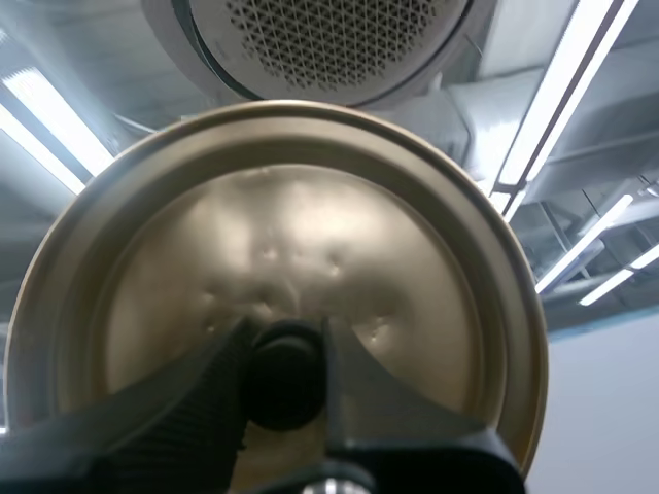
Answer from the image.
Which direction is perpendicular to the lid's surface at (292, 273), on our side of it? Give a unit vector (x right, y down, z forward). (0.03, -0.06, -1.00)
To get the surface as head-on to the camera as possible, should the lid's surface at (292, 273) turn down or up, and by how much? 0 degrees
